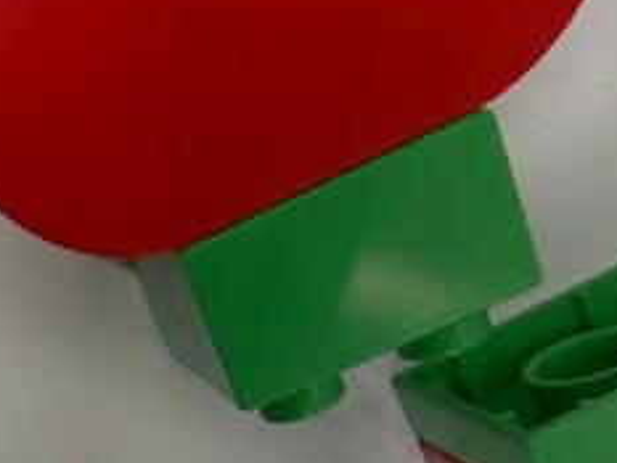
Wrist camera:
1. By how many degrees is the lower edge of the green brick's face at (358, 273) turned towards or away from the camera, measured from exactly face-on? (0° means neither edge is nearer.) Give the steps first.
Normal (right, down, forward): x=0.36, y=0.12, z=-0.93
Result: 10° away from the camera
